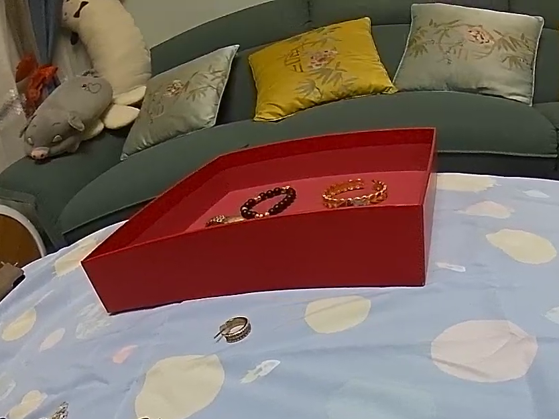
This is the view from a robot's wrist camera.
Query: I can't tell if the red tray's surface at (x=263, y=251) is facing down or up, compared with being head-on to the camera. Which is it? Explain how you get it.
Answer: Normal (right, down, forward): (-0.32, 0.39, -0.86)
Result: down
